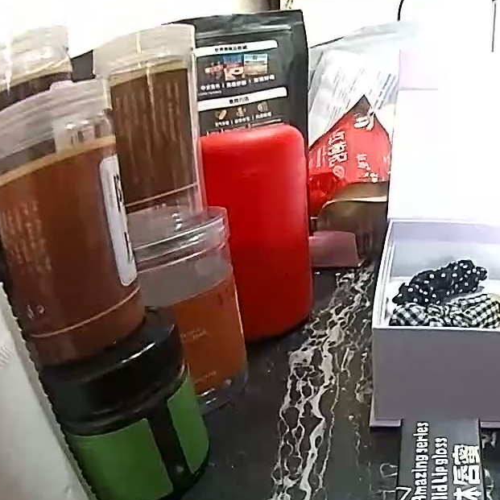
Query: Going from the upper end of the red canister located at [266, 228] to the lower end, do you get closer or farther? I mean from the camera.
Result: farther
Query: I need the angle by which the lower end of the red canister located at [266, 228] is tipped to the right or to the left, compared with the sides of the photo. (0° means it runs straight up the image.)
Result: right by 8 degrees
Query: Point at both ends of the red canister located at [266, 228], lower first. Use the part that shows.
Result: [283, 334] and [255, 124]
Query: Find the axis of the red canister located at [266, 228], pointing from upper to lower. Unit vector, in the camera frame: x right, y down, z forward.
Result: [0.18, 0.95, 0.26]
